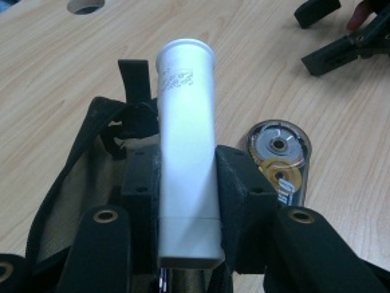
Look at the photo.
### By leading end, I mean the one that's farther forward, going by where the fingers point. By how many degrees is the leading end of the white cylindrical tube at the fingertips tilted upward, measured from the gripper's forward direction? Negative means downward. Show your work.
Ends: upper (184,39); lower (193,268)
Axis, lower to upper (right, down, forward): x=-0.05, y=-0.88, z=0.47
Fingers: x=-0.12, y=-0.25, z=0.96
Result: 47

